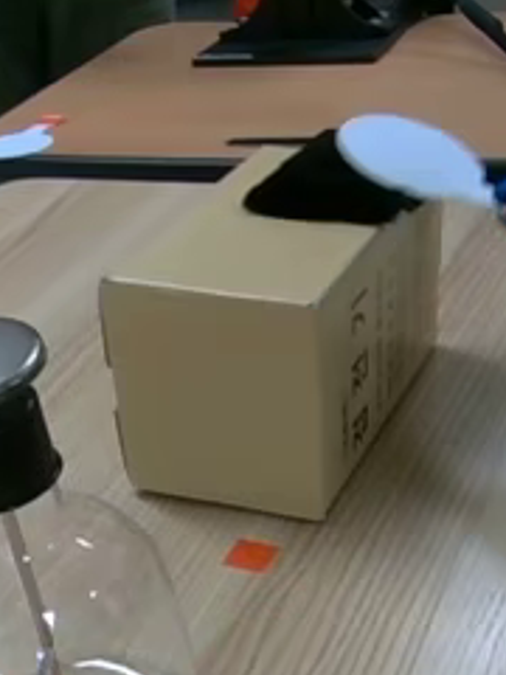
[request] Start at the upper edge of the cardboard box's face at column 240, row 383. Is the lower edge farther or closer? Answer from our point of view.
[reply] Farther
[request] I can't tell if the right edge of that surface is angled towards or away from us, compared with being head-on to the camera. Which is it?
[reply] Towards us
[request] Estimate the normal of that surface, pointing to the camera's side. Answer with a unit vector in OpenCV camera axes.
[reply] x=-0.41, y=0.40, z=-0.82
